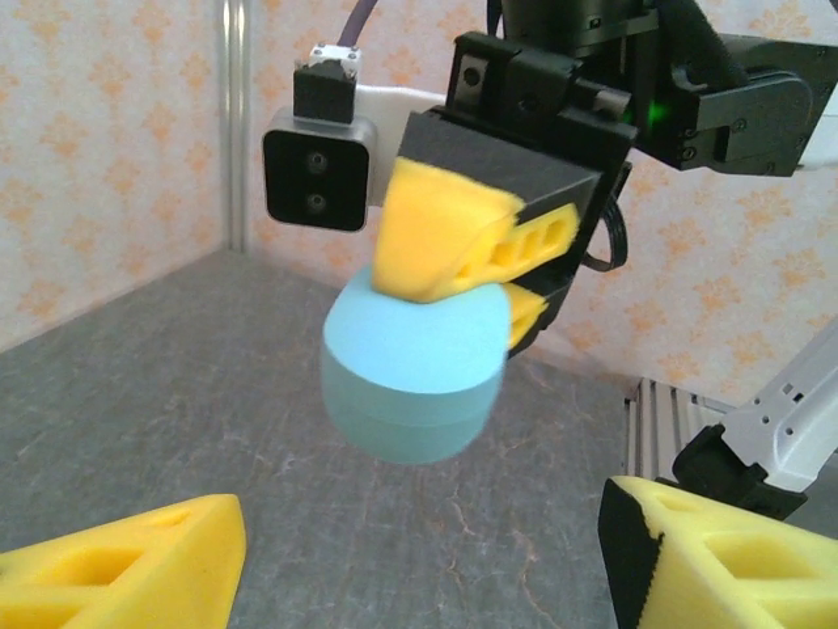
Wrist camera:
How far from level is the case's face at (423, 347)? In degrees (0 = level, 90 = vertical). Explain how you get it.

Normal (right, down, forward): x=0.10, y=-0.76, z=-0.64
Up: x=0.17, y=-0.84, z=-0.51
Result: 10°.

